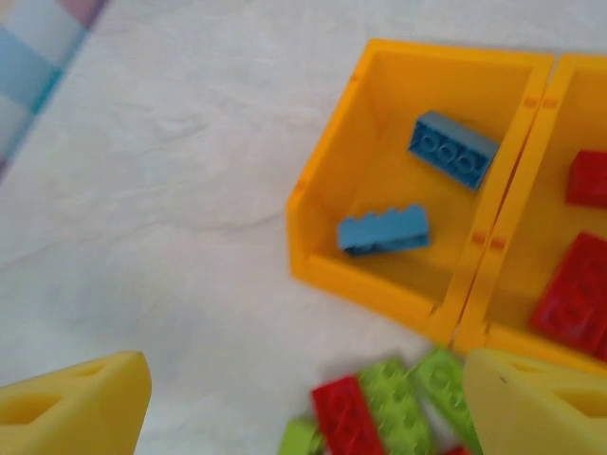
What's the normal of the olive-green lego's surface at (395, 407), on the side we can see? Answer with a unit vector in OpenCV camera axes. x=-0.33, y=-0.36, z=-0.87
